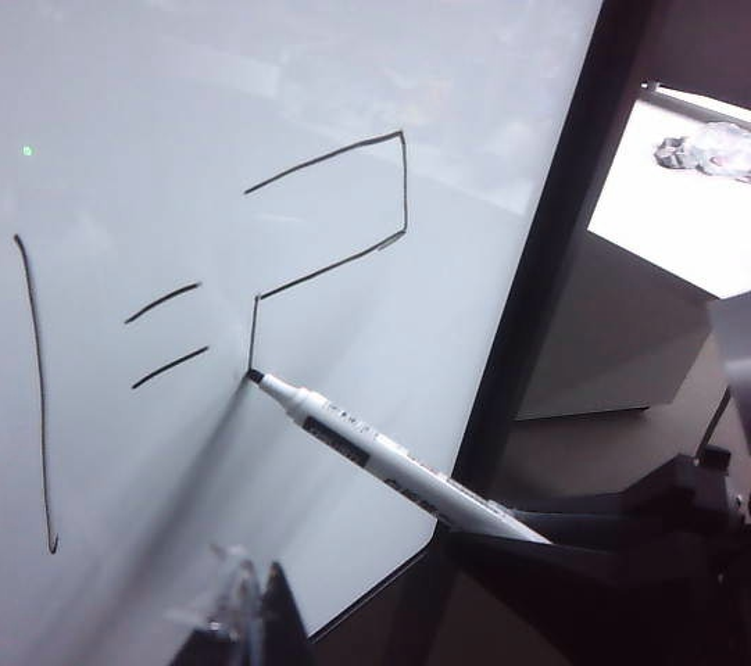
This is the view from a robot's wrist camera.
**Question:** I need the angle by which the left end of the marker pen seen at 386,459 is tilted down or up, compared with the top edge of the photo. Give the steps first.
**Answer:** Ends: left 248,371; right 539,558
Result: 33° up

